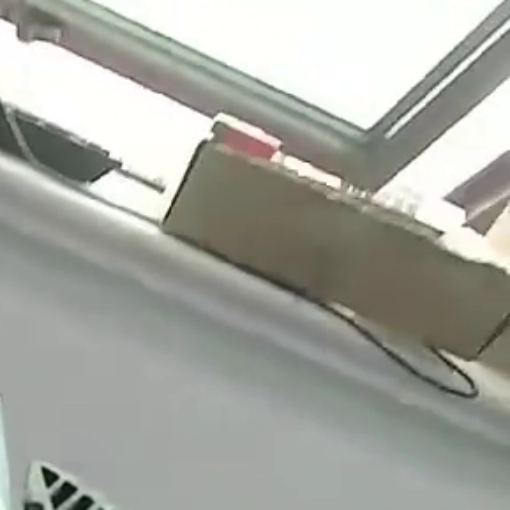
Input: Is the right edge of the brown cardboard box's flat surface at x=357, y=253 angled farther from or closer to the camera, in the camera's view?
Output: farther
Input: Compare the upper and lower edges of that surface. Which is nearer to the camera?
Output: upper
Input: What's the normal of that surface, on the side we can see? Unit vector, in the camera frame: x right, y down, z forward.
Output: [0.17, 0.29, -0.94]
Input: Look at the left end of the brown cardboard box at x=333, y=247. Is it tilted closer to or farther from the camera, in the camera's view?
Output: closer
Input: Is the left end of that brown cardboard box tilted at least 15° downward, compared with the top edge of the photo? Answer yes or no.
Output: no
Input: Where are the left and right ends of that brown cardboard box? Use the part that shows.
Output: x=183, y=177 and x=501, y=326
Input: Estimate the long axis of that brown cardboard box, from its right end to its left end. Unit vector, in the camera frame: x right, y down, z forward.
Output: [-0.85, -0.44, -0.28]
